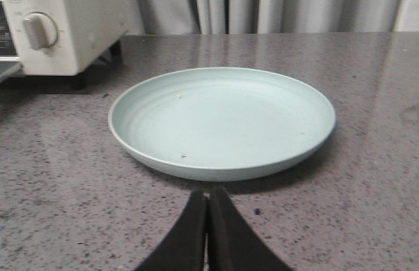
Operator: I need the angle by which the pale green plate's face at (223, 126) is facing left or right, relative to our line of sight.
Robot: 0 degrees
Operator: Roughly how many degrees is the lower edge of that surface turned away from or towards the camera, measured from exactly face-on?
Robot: 59 degrees towards
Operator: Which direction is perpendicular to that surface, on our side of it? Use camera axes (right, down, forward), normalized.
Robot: x=-0.02, y=-0.84, z=-0.54
